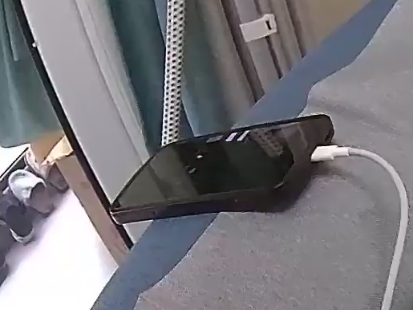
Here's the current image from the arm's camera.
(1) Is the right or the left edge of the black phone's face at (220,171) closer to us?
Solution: The right edge
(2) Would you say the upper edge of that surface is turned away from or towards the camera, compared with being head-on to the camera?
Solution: Away from the camera
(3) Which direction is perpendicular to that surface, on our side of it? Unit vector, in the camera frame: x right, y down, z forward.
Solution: [-0.46, -0.79, -0.40]
